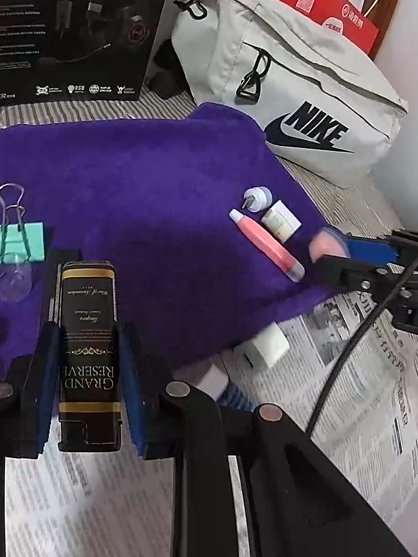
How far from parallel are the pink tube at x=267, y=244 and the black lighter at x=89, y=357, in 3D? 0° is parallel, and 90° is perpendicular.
43 degrees.

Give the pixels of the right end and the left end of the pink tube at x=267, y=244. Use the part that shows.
x=302, y=278 and x=230, y=211

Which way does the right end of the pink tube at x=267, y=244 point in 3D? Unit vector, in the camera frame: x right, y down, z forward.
[0.74, 0.67, 0.00]

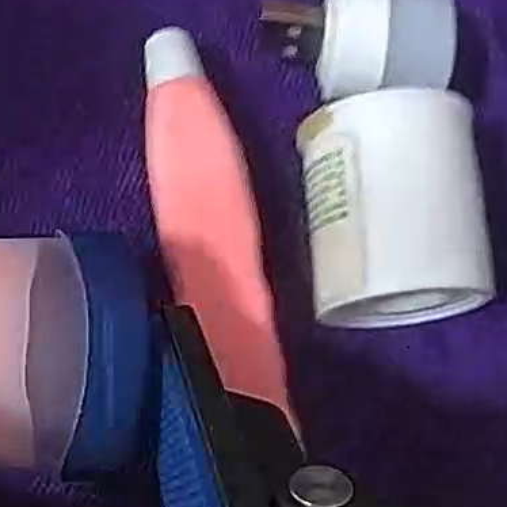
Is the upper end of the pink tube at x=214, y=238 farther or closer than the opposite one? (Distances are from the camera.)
Farther.

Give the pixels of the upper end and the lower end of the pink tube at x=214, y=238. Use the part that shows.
x=150, y=34 and x=272, y=443

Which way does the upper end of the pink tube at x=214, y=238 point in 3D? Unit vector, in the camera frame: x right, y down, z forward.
[-0.29, -0.92, 0.25]

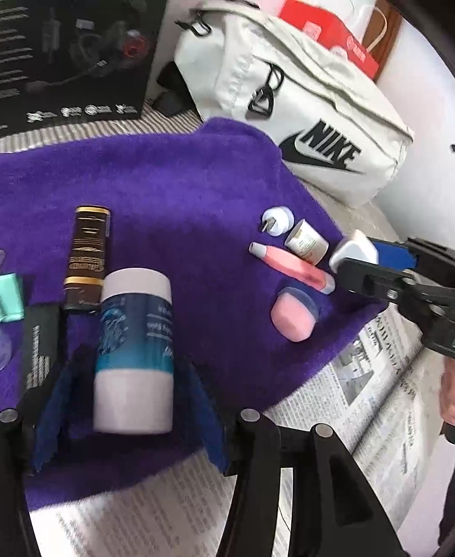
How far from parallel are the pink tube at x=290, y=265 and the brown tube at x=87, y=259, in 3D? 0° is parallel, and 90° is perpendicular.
74 degrees.

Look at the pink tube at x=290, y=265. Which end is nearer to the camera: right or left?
Left.

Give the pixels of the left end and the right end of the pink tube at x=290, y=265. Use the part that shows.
x=250, y=245 and x=329, y=286

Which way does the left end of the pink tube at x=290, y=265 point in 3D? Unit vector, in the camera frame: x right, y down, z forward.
[-0.89, -0.36, -0.28]

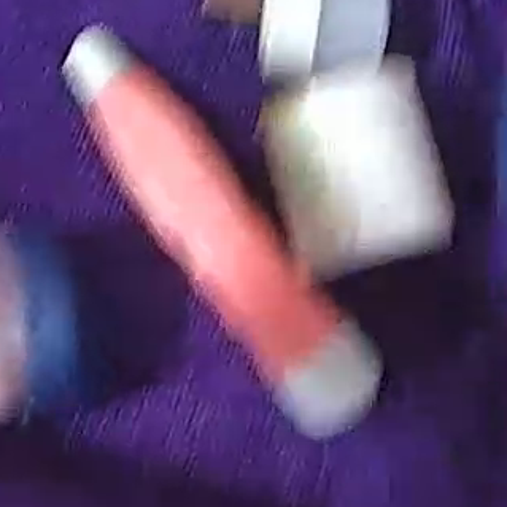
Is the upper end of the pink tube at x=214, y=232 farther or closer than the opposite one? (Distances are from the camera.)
Farther.

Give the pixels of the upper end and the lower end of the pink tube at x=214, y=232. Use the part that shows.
x=78, y=35 and x=357, y=421

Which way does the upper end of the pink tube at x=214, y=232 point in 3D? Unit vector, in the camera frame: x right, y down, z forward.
[-0.58, -0.81, 0.10]

